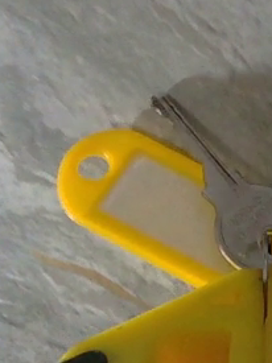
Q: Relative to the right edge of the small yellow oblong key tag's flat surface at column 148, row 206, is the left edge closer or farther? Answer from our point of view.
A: farther
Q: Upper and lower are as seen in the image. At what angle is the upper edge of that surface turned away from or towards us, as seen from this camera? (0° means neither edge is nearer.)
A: towards us by 4°
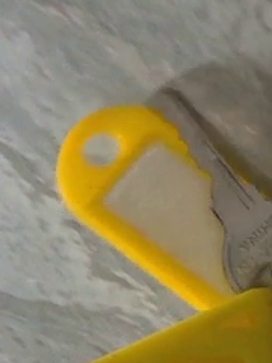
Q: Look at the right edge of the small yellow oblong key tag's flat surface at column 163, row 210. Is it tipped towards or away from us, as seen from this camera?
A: towards us
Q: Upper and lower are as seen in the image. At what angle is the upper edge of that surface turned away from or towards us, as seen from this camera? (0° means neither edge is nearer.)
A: towards us by 11°
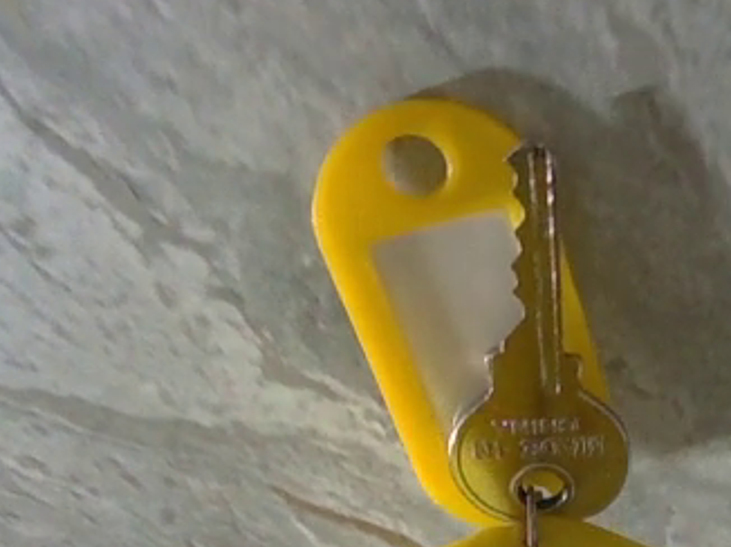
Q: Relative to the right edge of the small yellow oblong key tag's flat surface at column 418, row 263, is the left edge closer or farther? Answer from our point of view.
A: farther
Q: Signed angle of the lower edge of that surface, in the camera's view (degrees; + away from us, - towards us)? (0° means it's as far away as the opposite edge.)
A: 26
